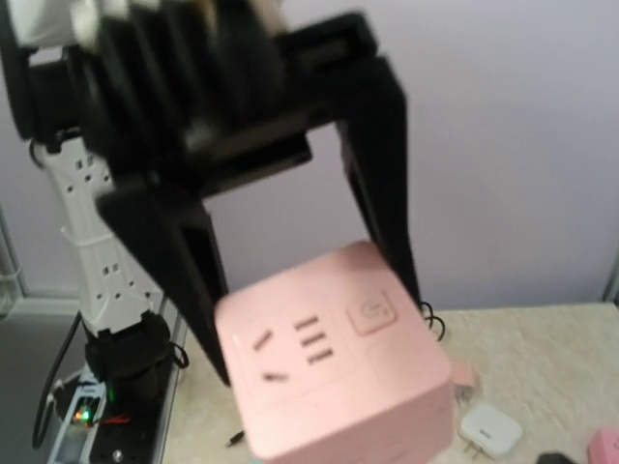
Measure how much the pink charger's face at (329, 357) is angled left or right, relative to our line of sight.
Left by 12 deg

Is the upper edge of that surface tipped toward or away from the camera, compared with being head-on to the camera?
Away

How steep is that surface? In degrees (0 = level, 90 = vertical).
21 deg

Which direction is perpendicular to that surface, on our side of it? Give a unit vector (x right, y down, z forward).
[-0.22, -0.67, -0.71]

